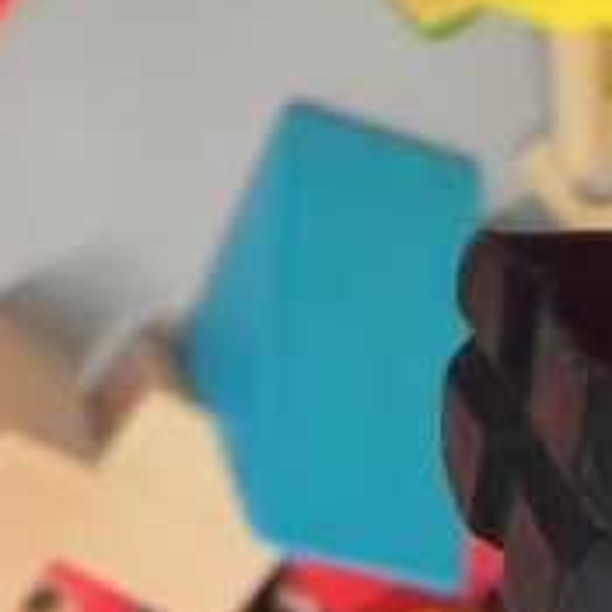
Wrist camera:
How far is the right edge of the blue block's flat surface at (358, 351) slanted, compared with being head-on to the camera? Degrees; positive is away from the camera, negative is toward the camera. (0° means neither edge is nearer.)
26
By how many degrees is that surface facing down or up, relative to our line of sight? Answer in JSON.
{"direction": "up", "degrees": 14}
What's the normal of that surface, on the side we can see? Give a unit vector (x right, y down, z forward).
(0.41, -0.24, -0.88)
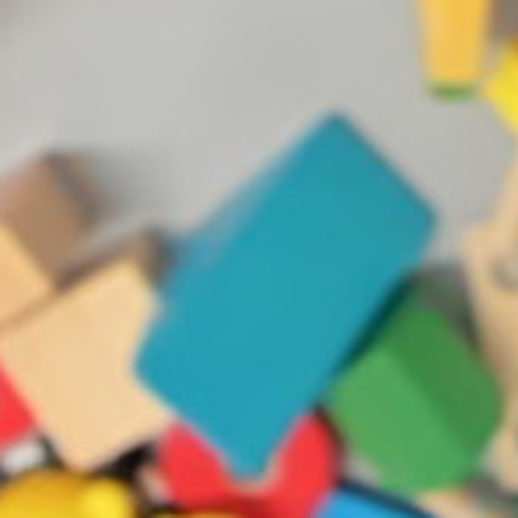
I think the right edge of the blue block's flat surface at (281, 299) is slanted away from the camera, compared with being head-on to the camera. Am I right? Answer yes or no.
yes
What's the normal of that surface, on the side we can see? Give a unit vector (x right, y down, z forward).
(0.40, -0.14, -0.90)
